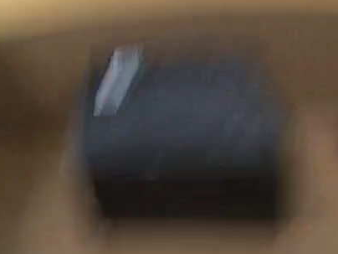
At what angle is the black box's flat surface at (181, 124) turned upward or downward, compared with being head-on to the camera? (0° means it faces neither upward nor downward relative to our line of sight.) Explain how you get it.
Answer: Normal (right, down, forward): [-0.08, -0.82, -0.56]
Result: 56 deg upward
